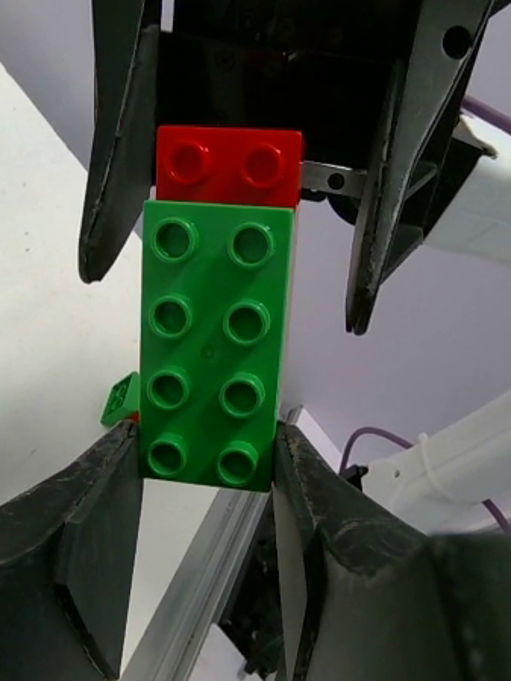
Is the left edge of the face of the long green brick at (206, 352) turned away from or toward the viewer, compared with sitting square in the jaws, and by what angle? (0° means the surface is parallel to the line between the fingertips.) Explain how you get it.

Normal (right, down, forward): [-0.05, 0.15, -0.99]
Line between the fingertips: [1.00, 0.00, 0.03]
Result: 5 degrees away

